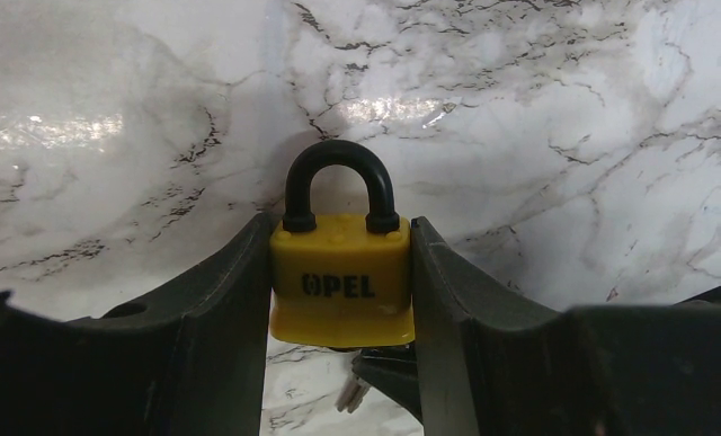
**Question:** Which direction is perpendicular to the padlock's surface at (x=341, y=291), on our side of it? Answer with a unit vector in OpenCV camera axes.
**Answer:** x=-0.04, y=0.39, z=-0.92

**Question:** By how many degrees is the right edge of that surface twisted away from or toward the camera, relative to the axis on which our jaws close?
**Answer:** Toward the camera by 2°.

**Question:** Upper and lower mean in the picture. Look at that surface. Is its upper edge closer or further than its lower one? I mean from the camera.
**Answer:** Closer.

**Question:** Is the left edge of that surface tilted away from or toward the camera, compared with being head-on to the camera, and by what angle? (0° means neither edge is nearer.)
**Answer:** Away from the camera by 5°.

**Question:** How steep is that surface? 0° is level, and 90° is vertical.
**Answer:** 21°.

